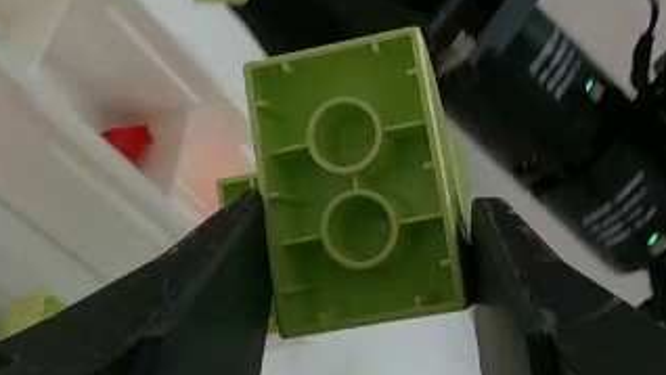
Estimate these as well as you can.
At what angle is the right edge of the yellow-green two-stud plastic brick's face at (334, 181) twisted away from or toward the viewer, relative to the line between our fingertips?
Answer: Toward by 5°.
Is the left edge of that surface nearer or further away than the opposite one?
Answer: Further away.
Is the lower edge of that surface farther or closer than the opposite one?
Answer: Closer.
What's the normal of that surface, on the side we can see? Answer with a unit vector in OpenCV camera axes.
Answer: [-0.19, -0.14, -0.97]
